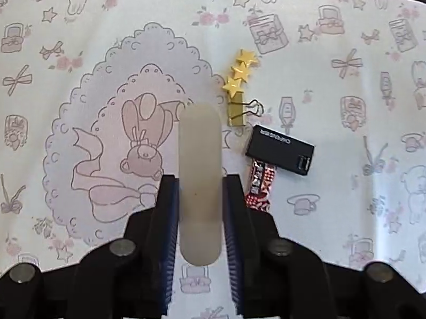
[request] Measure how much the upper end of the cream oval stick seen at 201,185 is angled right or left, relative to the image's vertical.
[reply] 0 deg
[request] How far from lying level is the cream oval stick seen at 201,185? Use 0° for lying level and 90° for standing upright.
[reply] 1 deg
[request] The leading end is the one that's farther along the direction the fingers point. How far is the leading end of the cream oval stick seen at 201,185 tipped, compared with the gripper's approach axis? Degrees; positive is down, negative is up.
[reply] -66
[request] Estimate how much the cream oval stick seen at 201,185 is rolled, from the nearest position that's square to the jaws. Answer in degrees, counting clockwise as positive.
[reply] 0
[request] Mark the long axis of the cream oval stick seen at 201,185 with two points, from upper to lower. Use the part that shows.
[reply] 201,103 and 201,265
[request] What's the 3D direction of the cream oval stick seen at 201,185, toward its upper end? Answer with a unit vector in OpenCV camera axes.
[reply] (0.00, -1.00, -0.04)
